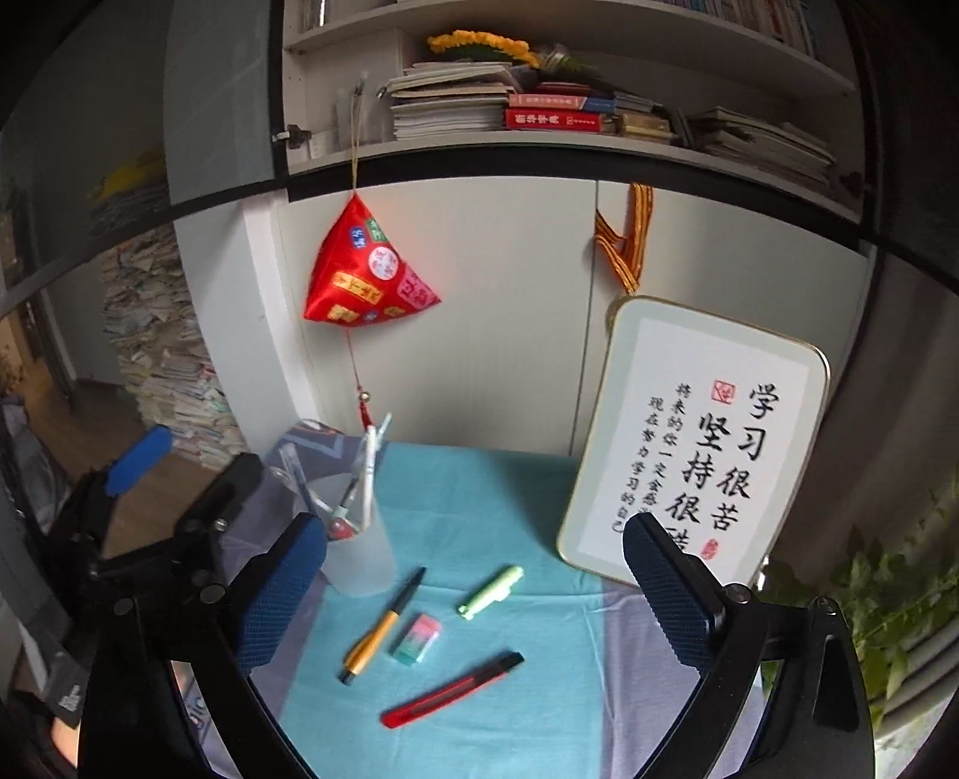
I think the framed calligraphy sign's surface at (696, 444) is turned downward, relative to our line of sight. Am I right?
yes
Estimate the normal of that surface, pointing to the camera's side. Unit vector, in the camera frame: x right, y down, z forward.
[-0.45, 0.09, -0.89]
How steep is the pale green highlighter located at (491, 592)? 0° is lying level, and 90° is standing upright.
1°
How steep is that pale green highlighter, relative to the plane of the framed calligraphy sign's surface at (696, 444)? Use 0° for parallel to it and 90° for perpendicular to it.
57°
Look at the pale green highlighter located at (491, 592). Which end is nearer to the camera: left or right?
the left end
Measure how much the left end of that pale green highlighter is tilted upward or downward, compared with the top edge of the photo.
downward by 39°
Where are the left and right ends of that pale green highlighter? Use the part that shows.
(460, 617) and (521, 567)
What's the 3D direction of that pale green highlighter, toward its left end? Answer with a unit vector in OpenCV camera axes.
[-0.74, 0.41, -0.53]
